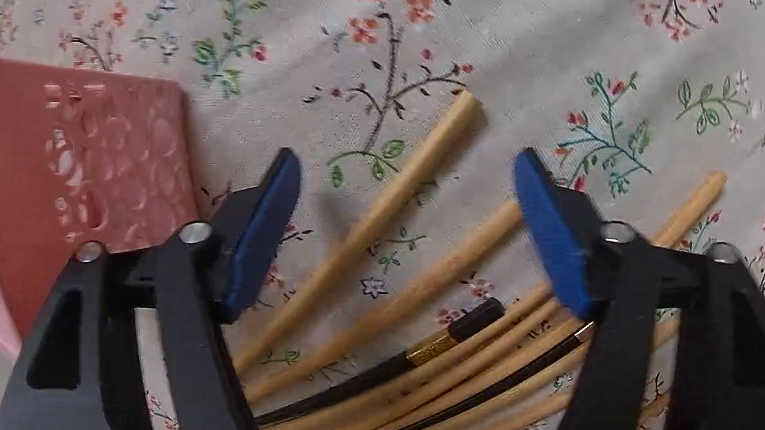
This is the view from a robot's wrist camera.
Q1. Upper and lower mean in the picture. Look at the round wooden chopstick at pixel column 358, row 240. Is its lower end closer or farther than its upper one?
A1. farther

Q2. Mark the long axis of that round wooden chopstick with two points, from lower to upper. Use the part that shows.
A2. column 235, row 371 and column 475, row 97

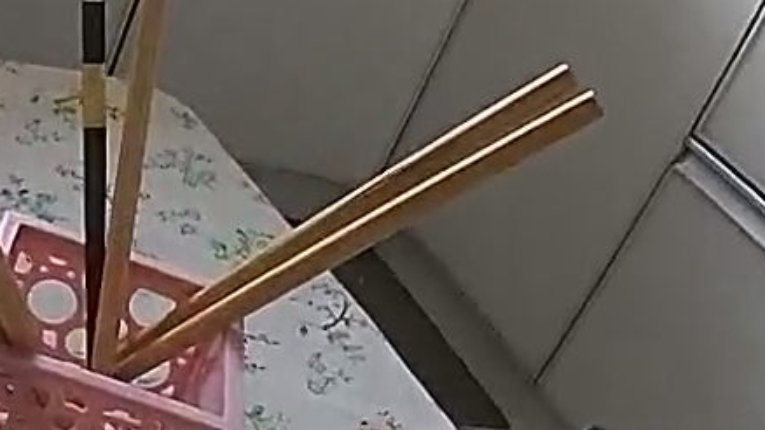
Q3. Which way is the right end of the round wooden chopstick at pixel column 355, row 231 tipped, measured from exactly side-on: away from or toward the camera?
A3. toward

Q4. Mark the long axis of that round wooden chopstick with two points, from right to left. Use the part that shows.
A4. column 598, row 105 and column 113, row 366

